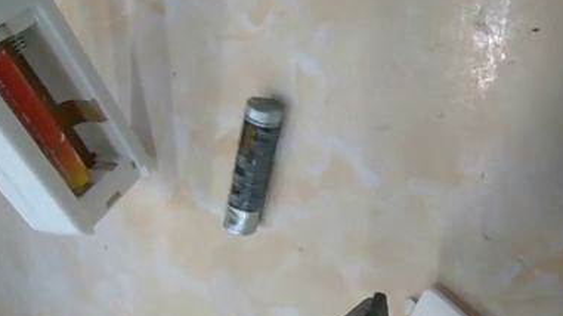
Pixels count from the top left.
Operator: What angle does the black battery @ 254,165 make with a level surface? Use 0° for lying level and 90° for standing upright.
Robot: 0°
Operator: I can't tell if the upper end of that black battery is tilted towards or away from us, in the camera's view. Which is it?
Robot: towards us
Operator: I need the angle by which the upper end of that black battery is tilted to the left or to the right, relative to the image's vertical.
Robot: 11° to the right
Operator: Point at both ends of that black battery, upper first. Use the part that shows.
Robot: 268,94 and 240,235
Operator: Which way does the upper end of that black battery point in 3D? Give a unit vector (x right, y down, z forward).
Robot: x=0.19, y=-0.87, z=-0.45
